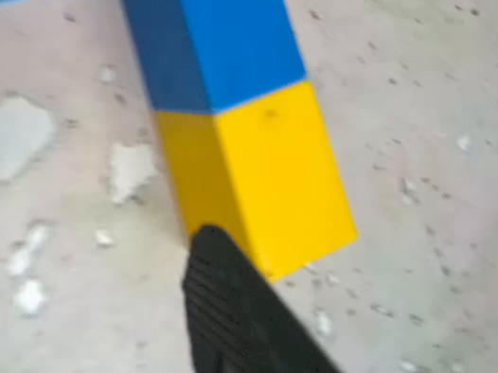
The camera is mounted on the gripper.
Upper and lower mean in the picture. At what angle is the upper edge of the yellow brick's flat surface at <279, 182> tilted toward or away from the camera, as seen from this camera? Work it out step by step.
Normal (right, down, forward): x=0.60, y=0.14, z=-0.79
Result: Toward the camera by 10 deg.
